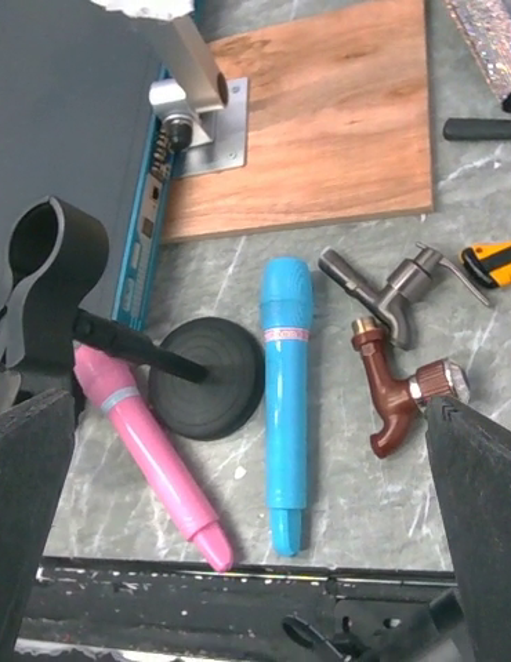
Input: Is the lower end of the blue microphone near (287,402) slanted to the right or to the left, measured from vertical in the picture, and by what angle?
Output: 0°
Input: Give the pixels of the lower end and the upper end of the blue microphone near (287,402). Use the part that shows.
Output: (287,555) and (287,257)
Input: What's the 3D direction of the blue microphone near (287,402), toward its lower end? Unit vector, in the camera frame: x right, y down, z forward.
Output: (-0.01, 0.98, -0.19)
